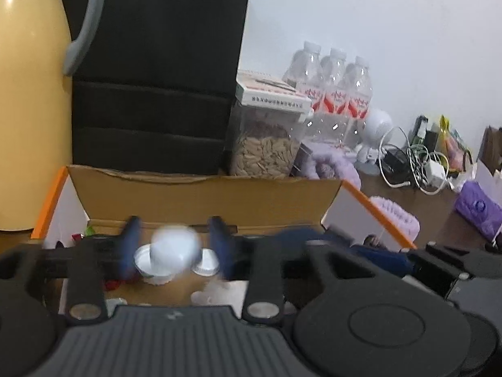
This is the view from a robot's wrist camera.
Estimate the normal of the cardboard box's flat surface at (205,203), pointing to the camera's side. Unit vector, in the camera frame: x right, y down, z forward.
[0.32, 0.55, -0.77]

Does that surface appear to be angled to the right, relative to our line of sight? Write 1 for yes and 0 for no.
1

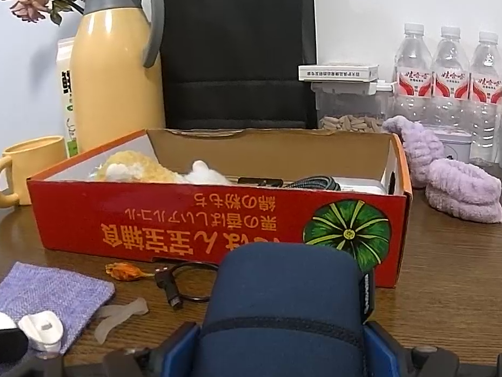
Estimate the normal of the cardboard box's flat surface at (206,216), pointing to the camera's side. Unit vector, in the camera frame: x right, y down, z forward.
[-0.29, 0.35, -0.89]

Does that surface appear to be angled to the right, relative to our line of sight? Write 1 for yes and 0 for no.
0

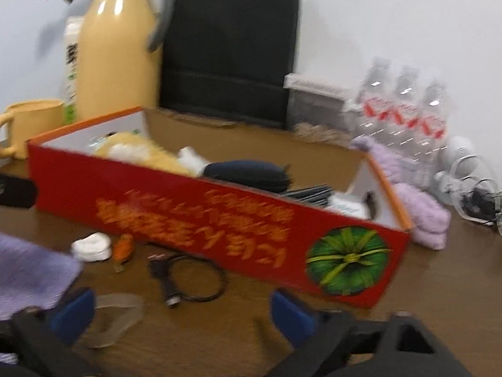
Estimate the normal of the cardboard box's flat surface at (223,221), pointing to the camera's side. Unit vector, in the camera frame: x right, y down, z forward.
[-0.20, 0.38, -0.90]

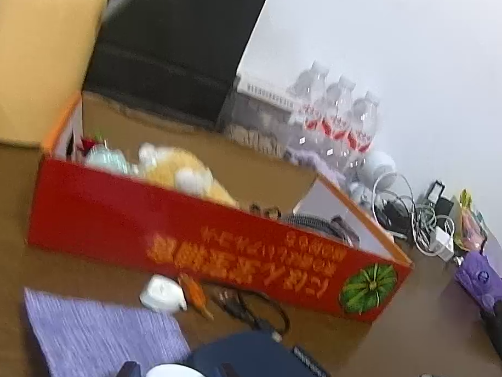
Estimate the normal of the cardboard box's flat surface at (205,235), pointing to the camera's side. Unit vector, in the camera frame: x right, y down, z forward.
[0.25, 0.43, -0.86]

